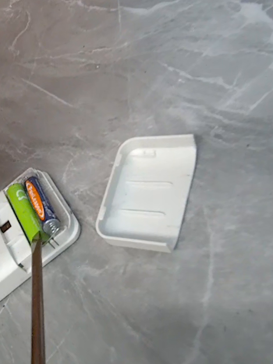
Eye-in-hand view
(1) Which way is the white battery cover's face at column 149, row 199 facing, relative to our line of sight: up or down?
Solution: Up.
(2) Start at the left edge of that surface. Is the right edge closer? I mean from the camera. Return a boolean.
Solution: True
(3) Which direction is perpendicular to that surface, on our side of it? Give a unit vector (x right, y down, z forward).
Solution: (-0.27, -0.51, -0.82)
